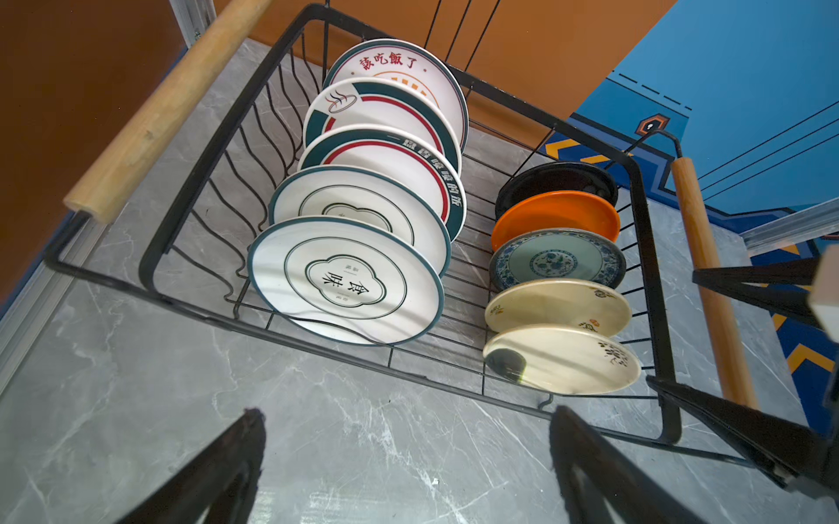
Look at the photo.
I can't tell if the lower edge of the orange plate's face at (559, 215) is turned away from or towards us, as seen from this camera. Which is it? away from us
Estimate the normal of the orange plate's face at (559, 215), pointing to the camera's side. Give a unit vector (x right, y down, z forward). (-0.14, 0.74, -0.66)
